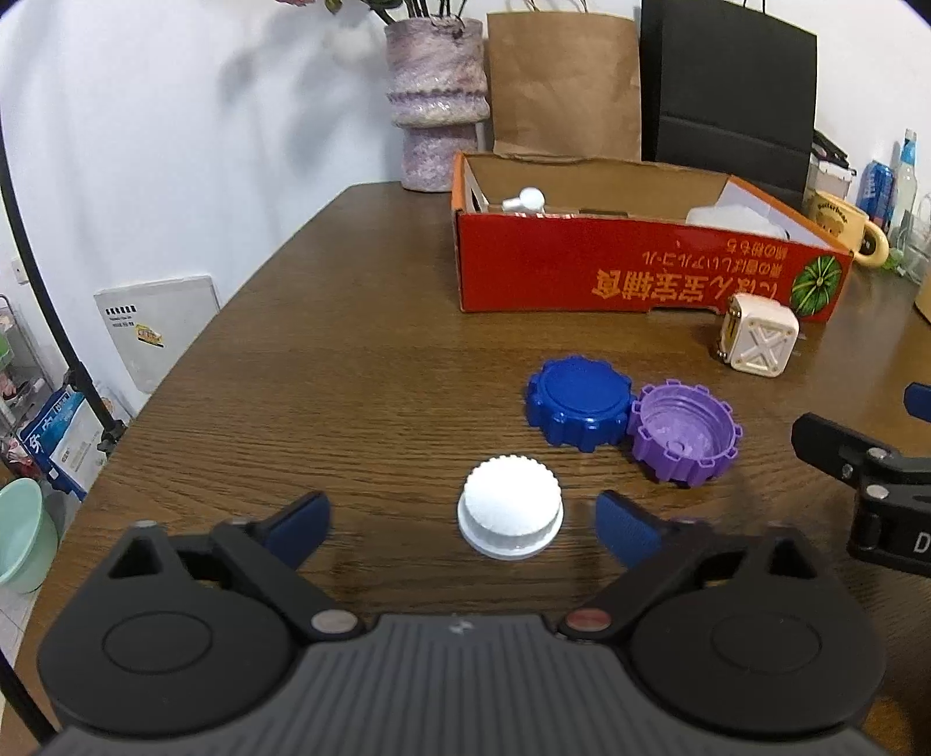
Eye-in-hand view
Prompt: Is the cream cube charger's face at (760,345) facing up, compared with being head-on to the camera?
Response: no

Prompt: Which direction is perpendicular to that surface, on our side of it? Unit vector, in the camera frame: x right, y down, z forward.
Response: [-0.29, 0.57, -0.77]

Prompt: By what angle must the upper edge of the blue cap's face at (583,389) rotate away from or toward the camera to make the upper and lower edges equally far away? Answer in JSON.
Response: {"turn": "toward", "degrees": 50}

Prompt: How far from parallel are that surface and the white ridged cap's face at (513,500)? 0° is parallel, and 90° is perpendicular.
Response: 4 degrees

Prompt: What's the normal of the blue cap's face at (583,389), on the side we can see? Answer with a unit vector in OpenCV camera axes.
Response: [-0.04, -0.78, -0.63]

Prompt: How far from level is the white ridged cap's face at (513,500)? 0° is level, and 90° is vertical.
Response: 4 degrees

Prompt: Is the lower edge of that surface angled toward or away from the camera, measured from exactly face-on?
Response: toward

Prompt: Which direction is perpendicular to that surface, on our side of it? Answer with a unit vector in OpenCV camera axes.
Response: [-0.06, -0.73, -0.68]

